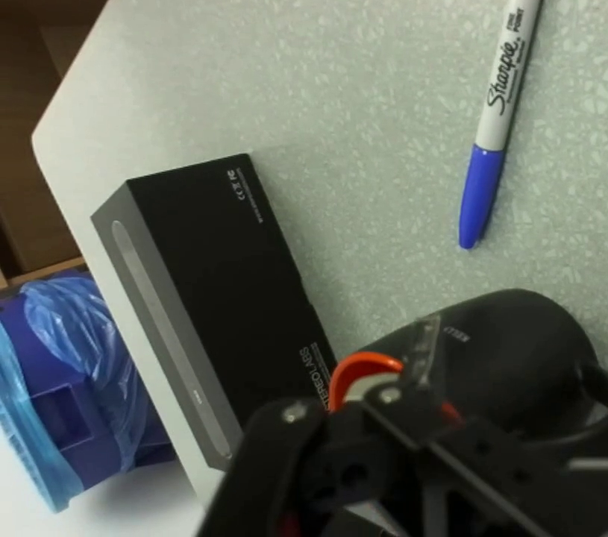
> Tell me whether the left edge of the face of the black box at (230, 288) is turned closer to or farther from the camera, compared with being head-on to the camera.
closer
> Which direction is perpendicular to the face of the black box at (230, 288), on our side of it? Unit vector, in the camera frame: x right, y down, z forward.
x=0.48, y=-0.14, z=-0.87
